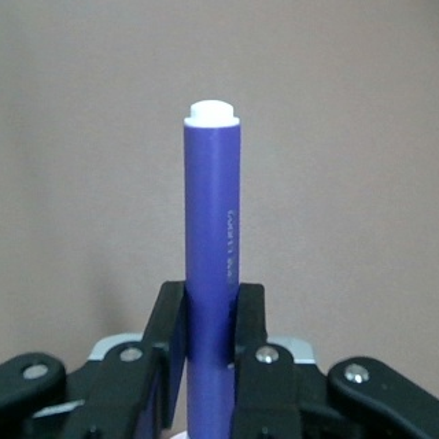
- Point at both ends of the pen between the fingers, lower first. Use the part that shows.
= <209, 438> and <213, 100>
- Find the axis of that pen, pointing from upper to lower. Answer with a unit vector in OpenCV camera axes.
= x=-0.01, y=0.95, z=0.30
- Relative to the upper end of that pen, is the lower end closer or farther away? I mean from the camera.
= Farther away.
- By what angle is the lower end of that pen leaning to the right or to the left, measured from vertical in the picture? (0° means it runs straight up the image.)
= Left by 1 degree.
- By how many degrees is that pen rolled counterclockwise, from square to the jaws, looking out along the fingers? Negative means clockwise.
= -2
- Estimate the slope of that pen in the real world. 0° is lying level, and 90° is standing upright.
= 30 degrees.
